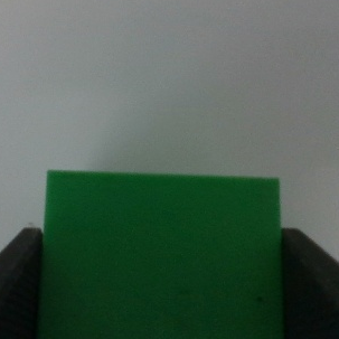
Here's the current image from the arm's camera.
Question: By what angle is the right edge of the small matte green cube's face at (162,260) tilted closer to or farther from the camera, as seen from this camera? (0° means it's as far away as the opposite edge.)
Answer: Farther by 4°

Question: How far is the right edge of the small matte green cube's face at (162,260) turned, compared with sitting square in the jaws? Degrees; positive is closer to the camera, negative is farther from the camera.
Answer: 0

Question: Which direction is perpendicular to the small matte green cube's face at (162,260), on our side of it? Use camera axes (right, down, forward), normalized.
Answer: x=0.08, y=-0.19, z=-0.98

